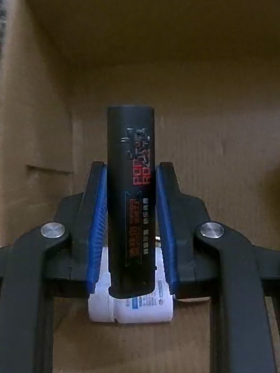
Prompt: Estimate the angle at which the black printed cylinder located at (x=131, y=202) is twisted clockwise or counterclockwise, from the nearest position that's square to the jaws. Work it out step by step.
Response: Ends: upper (x=132, y=104); lower (x=129, y=299)
Axis, lower to upper (right, down, forward): x=0.01, y=-1.00, z=-0.08
Fingers: x=-0.04, y=-0.55, z=0.84
Result: 0 degrees

